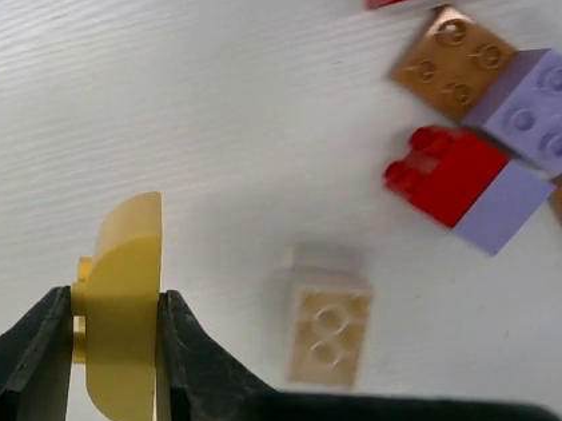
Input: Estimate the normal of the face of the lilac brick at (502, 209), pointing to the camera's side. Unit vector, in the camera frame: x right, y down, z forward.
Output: [0.11, 0.24, -0.96]
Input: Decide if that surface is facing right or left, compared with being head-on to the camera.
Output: Right.
